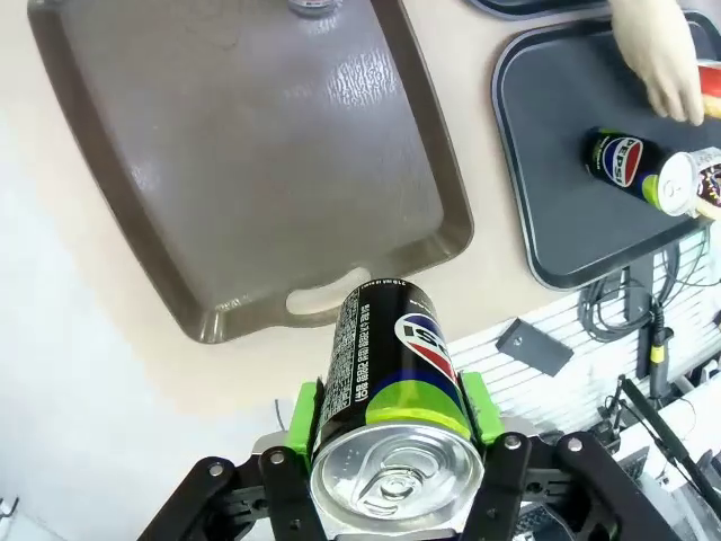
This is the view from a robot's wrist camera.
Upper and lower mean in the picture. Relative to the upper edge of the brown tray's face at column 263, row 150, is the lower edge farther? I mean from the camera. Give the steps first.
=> Normal (right, down, forward): [0.08, 0.45, -0.89]
Result: yes
